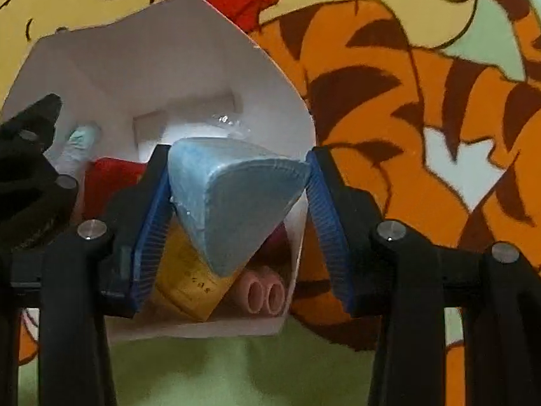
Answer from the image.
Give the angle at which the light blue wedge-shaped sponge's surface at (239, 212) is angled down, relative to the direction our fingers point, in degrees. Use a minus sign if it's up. 8
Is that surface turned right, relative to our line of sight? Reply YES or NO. YES
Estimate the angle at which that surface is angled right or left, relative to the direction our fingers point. 35 degrees right
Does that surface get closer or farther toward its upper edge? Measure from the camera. Closer
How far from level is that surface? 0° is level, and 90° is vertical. 64 degrees
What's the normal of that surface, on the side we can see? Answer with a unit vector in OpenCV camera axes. (0.62, 0.58, -0.53)
